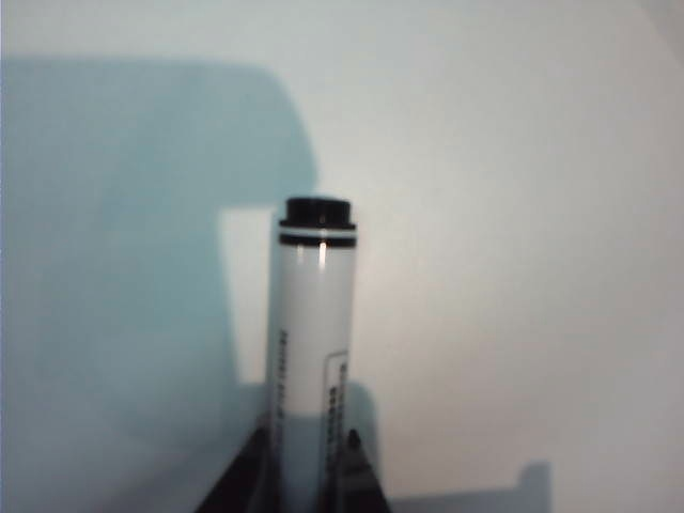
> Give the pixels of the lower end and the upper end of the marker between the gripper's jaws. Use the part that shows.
(302, 512) and (316, 197)
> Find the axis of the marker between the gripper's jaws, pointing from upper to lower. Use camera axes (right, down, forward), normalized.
(-0.05, 0.99, 0.09)
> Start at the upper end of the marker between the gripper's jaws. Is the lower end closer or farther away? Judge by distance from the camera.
Farther away.
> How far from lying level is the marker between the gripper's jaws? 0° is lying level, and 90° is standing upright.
1°.
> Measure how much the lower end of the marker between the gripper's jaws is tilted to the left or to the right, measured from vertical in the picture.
Left by 3°.
